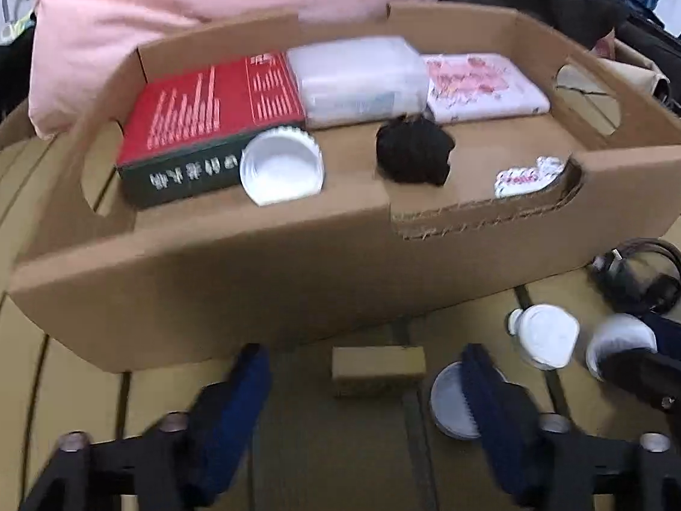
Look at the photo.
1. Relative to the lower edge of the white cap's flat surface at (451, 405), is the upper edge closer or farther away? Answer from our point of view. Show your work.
Normal (right, down, forward): x=-0.03, y=-0.60, z=-0.80
Result: farther away
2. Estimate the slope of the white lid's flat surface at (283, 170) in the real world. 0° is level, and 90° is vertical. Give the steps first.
Normal (right, down, forward): x=0.03, y=0.42, z=-0.91
Up: x=-0.04, y=-0.61, z=-0.79
Result: 63°
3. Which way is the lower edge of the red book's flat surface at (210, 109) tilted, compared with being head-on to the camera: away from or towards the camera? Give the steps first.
Normal (right, down, forward): x=-0.03, y=-0.59, z=-0.81
Result: towards the camera
